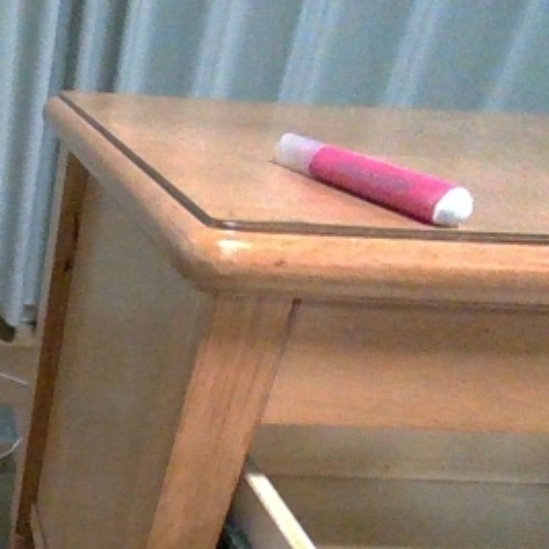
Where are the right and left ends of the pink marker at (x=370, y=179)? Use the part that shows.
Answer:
(x=470, y=214) and (x=277, y=145)
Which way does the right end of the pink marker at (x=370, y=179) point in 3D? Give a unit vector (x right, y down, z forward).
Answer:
(0.49, 0.33, -0.80)
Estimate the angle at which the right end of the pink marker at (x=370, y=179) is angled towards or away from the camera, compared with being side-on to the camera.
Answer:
towards by 53°
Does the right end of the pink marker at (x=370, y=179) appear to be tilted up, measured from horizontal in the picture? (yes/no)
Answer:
no
